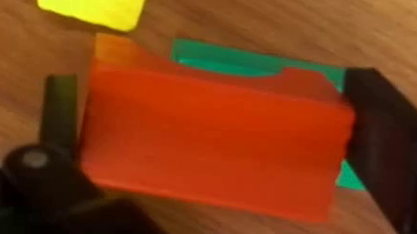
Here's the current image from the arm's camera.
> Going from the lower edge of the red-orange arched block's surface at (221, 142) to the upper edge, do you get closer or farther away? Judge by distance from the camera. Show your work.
Normal (right, down, forward): x=0.09, y=0.29, z=-0.95
Result: closer
